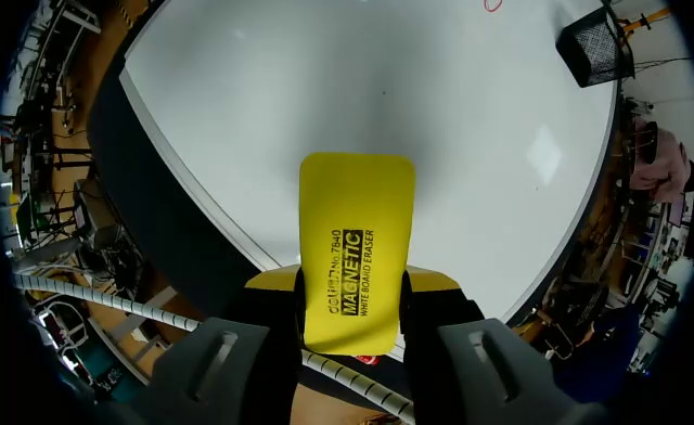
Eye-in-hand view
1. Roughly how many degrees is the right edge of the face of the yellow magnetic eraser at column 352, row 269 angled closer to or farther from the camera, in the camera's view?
farther by 2 degrees
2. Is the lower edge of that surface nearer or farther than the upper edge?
farther
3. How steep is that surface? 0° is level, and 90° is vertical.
2 degrees
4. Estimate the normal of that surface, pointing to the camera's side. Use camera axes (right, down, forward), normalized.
(0.00, 0.18, -0.98)
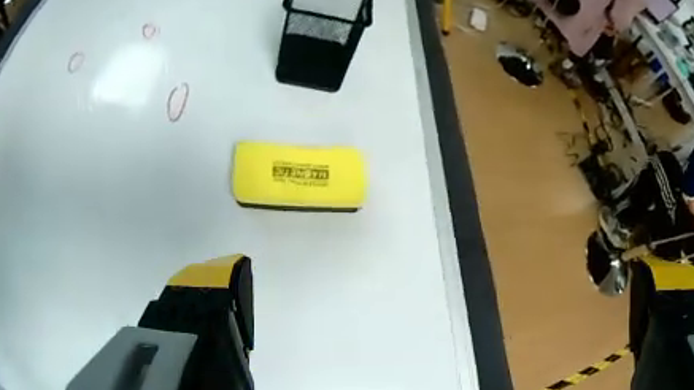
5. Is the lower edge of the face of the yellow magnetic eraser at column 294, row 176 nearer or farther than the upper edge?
nearer
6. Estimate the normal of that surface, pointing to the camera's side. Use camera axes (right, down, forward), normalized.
(0.25, -0.33, -0.91)
